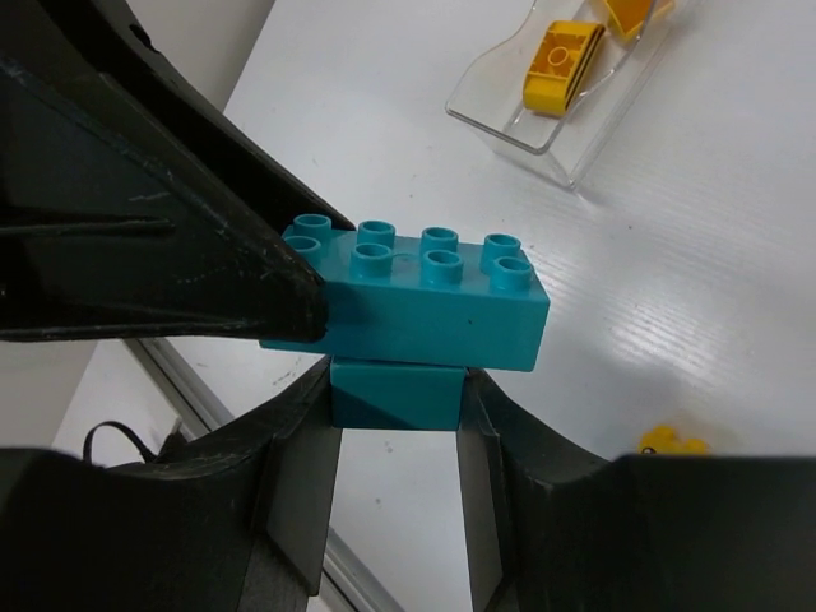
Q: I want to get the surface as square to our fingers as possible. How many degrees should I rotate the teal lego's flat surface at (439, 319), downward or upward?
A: turn it down by 24 deg
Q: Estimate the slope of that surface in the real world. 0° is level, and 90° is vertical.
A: 47 deg
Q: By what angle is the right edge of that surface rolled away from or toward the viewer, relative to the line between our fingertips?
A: away by 1 deg
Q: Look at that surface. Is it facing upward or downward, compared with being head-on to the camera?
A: down
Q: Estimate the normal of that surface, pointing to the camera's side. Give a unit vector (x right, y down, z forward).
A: x=-0.01, y=0.45, z=-0.89
